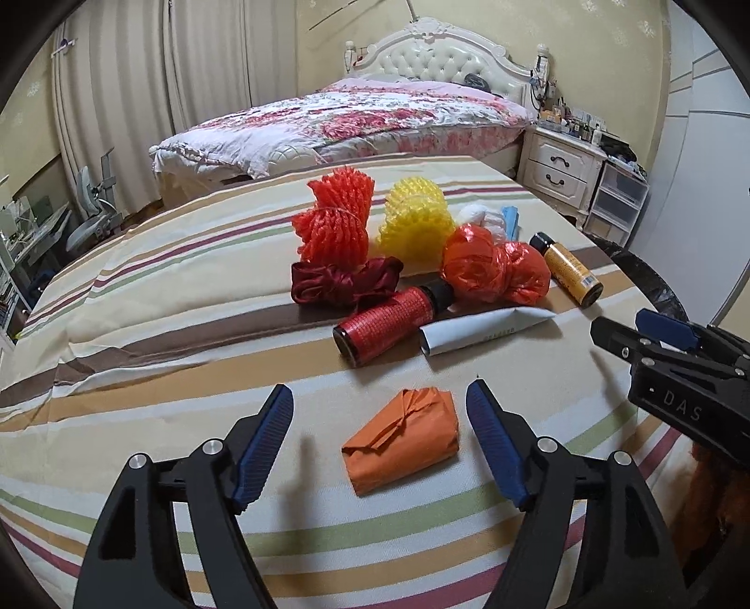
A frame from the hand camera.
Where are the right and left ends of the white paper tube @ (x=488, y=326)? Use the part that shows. (x=554, y=310) and (x=420, y=341)
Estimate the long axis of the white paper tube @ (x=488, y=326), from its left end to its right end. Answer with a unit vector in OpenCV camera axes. [0.97, -0.17, 0.15]
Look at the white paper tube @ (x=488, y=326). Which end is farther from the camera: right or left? the right end
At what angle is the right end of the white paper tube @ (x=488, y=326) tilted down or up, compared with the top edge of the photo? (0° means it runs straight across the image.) up by 13 degrees
